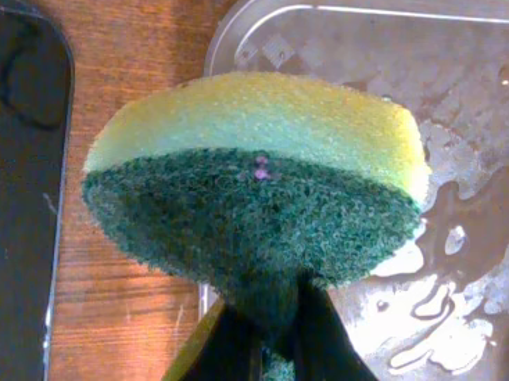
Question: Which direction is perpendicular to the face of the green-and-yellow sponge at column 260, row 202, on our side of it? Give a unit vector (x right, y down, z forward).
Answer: x=-0.07, y=0.74, z=-0.67

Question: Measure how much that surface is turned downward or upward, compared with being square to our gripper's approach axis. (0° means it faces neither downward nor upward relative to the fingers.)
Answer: 14° down.

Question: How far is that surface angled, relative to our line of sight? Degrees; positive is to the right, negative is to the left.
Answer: -6

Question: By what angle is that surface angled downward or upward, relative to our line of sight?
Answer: 49° down.

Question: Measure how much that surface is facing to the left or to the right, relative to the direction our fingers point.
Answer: 1° left.

